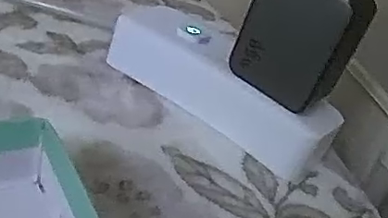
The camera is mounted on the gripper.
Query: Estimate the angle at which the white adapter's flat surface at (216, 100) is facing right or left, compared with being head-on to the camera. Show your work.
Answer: Normal (right, down, forward): x=-0.48, y=0.21, z=-0.85
Result: left by 27 degrees
